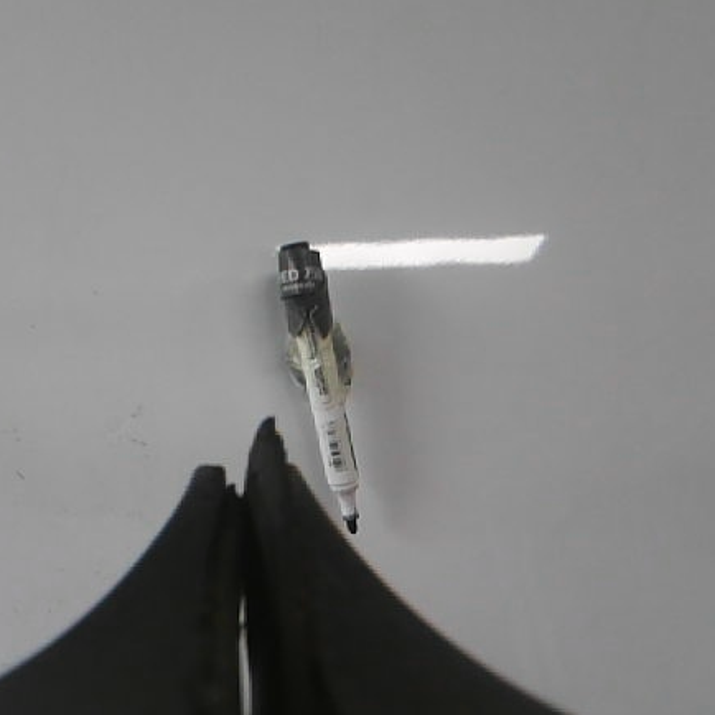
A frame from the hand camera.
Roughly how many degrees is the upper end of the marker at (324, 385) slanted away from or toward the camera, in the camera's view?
Toward by 24 degrees
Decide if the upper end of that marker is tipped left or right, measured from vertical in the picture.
Left
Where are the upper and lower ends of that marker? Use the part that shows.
(295, 242) and (354, 532)
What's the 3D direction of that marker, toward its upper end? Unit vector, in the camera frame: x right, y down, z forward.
x=-0.17, y=-0.91, z=-0.37
